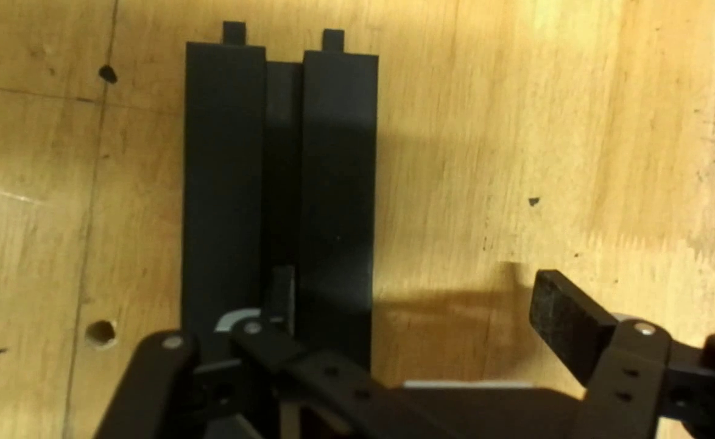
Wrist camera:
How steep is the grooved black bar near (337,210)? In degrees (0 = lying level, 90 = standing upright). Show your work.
Ends: lower (333,367); upper (342,51)
Axis, upper to lower (right, down, forward): x=-0.03, y=1.00, z=0.01
Up: x=0.18, y=0.01, z=-0.98
Result: 1 deg
